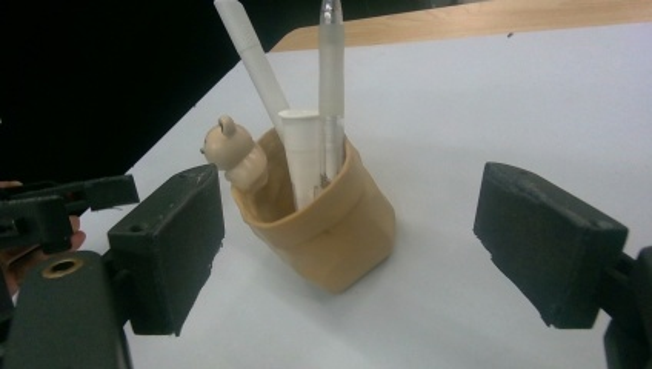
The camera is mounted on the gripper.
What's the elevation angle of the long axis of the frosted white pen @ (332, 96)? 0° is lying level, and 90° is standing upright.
54°
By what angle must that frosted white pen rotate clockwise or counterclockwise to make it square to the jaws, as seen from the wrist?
Turn it clockwise by 2°
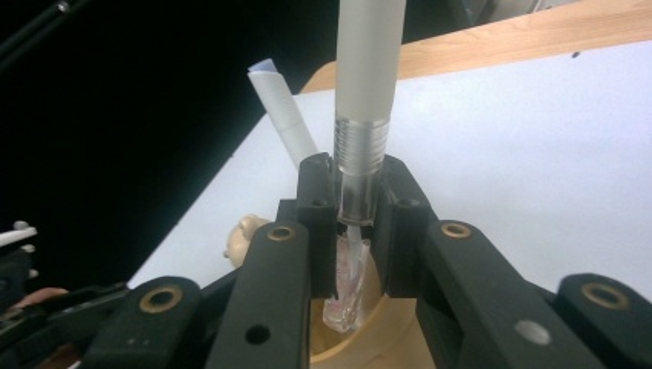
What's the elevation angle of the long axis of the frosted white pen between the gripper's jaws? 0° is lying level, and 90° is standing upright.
52°
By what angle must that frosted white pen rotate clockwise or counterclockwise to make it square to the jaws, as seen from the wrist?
Turn it counterclockwise by 1°
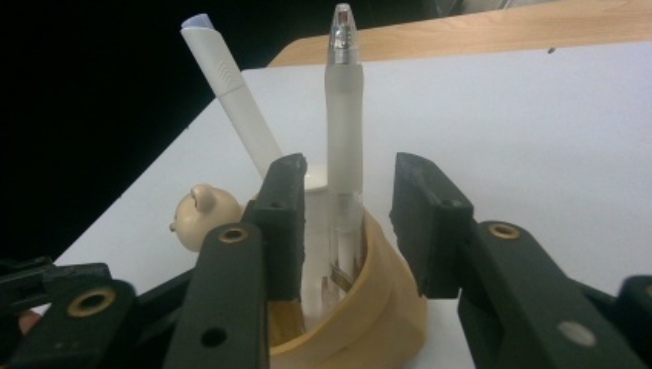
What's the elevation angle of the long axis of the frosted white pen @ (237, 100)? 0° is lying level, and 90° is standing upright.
65°
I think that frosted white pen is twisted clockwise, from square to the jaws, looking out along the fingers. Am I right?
No
